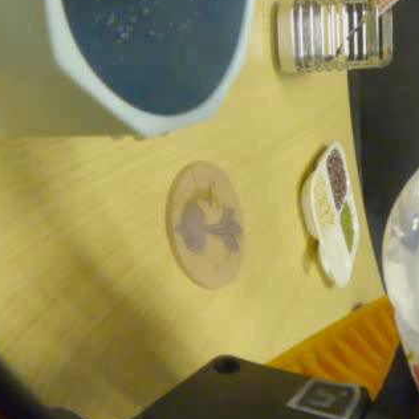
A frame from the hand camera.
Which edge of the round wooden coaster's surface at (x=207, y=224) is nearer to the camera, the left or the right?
left
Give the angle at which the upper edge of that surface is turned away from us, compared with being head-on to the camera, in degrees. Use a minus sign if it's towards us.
3
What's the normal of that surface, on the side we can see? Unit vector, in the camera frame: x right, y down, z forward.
(0.81, -0.04, -0.58)
